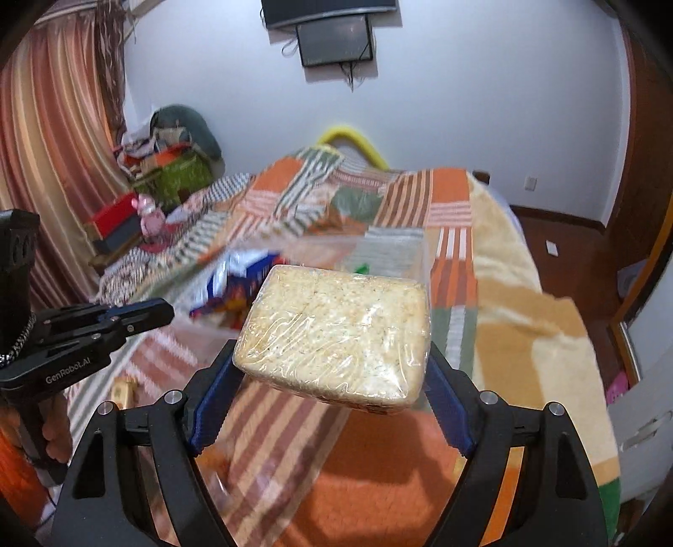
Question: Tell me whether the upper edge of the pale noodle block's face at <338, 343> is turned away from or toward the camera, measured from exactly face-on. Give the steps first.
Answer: Normal (right, down, forward): [-0.11, -0.61, -0.78]
Result: away

